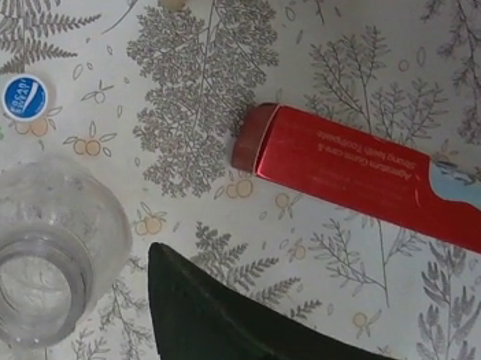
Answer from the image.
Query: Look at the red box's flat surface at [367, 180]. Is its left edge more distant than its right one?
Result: nope
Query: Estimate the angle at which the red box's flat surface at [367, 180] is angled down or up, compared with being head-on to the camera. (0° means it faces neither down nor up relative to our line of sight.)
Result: down by 3 degrees
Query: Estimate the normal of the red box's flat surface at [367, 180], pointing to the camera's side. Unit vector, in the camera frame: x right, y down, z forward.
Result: [0.26, 0.04, -0.96]
